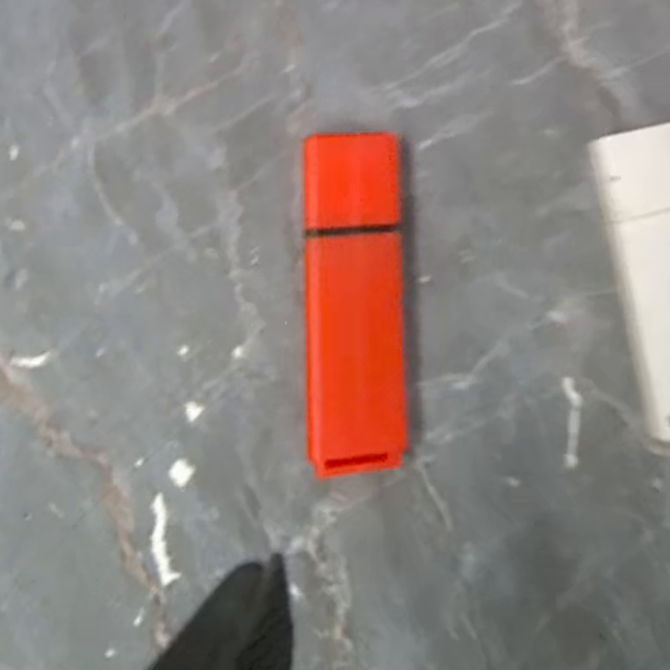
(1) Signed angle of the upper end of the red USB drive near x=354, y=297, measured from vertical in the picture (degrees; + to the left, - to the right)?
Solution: 2
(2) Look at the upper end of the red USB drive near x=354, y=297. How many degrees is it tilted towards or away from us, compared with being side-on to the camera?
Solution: 2° towards us.
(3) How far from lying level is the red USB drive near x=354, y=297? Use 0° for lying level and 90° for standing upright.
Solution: 0°.
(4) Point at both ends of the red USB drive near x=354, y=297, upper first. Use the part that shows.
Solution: x=349, y=133 and x=360, y=472
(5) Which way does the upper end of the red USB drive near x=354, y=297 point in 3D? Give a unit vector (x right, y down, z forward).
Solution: x=-0.06, y=-1.00, z=-0.07
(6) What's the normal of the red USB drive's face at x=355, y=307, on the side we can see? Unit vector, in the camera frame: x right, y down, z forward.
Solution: x=0.10, y=0.06, z=-0.99
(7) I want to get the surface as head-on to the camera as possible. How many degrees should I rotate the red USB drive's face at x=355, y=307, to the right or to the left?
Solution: Turn it 7° to the left.
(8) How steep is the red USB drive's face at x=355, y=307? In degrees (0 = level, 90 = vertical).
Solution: 2°.
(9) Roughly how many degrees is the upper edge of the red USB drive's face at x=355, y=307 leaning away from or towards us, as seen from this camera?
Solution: 2° towards us.
